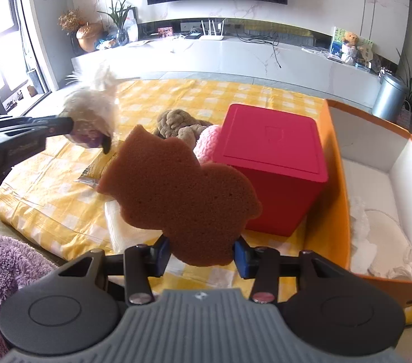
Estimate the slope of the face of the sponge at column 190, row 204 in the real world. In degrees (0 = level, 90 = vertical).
38 degrees

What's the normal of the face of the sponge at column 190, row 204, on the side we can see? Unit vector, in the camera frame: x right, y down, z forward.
x=-0.03, y=-0.04, z=-1.00

